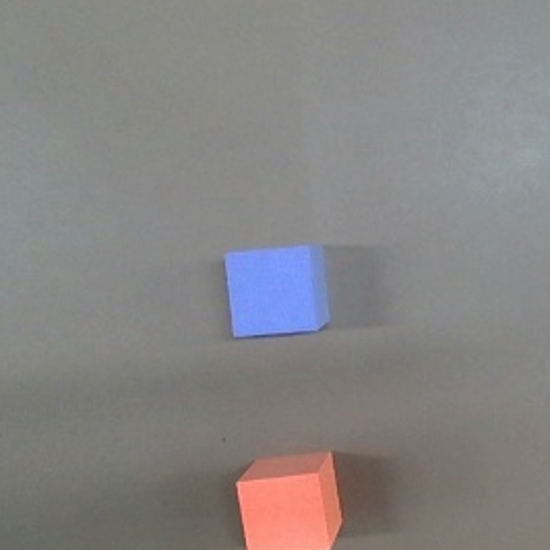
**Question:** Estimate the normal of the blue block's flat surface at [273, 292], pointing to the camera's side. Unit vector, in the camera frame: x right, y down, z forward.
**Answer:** (-0.28, 0.15, -0.95)

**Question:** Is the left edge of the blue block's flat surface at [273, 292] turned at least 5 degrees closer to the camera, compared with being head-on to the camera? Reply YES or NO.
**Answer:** NO

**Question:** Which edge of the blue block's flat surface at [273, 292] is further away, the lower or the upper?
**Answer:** lower

